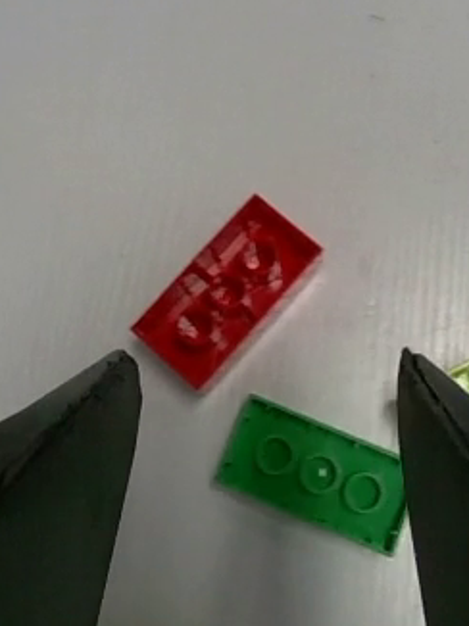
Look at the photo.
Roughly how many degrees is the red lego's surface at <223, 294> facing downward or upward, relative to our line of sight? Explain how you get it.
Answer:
Normal (right, down, forward): (-0.09, -0.21, -0.97)
Result: 13° up
